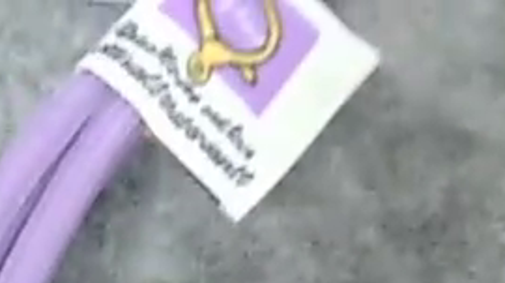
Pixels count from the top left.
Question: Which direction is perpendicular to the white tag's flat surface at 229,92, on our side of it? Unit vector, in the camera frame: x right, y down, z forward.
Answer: (0.28, -0.40, -0.87)

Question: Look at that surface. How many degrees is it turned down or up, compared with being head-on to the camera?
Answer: 27 degrees up

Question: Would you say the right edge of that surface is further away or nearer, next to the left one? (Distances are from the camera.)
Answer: further away

